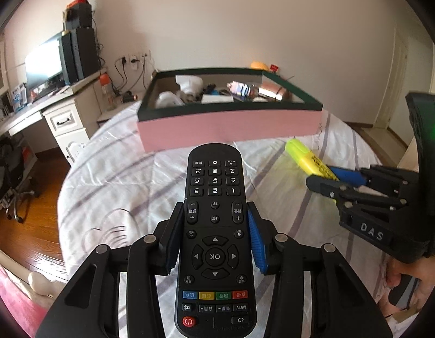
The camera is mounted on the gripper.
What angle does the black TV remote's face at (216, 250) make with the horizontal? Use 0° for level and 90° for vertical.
7°.

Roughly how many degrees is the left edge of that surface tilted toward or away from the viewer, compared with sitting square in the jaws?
3° away from the viewer.

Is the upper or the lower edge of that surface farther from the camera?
The upper edge.

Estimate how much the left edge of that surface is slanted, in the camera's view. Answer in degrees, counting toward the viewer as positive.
-1

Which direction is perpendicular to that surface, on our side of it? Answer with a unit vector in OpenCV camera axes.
[-0.02, -0.62, -0.78]

